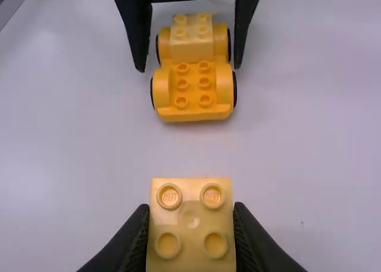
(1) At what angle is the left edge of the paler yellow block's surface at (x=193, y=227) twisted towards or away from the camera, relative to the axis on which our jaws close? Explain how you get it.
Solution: Normal (right, down, forward): [-0.03, -0.33, -0.94]
Line between the fingertips: [1.00, -0.01, -0.01]
Result: Away from the camera by 1 deg
